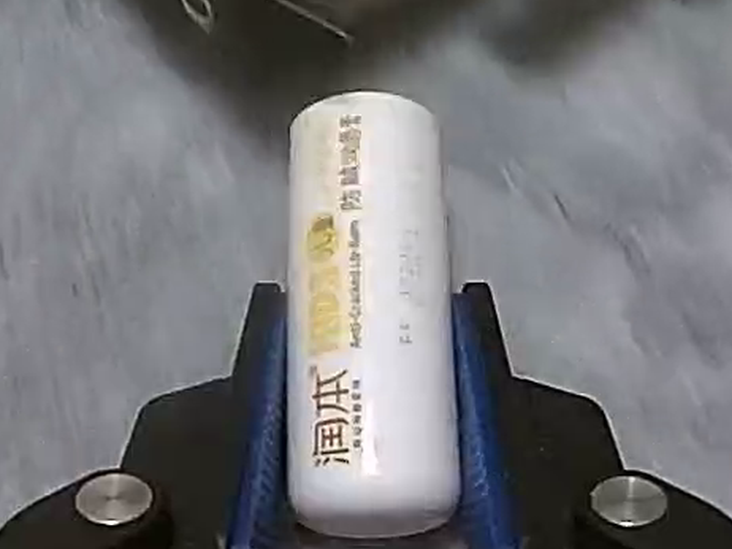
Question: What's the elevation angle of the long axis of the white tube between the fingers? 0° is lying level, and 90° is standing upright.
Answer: 2°

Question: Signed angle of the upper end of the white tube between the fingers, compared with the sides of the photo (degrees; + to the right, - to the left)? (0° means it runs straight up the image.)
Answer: -1

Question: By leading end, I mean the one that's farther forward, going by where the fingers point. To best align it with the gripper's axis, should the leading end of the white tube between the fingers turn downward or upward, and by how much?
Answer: Turn it 34° down

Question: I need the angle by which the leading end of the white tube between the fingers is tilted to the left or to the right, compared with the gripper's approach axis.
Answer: 1° left

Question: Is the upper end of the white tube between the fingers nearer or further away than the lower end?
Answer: Further away

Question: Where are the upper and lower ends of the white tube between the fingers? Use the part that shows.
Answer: [367, 92] and [373, 538]

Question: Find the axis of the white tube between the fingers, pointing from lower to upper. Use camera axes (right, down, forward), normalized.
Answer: x=-0.01, y=-0.88, z=0.48

